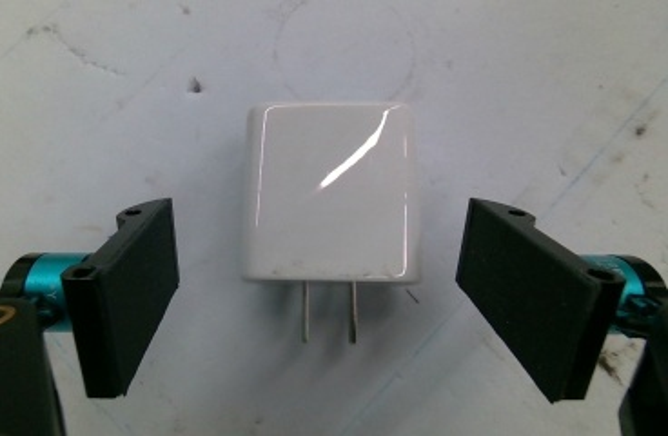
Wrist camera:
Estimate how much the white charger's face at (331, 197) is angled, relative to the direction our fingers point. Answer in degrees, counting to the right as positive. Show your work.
Normal (right, down, forward): [0.05, -0.24, -0.97]
Fingers: [-0.12, -0.30, 0.95]
Result: -5
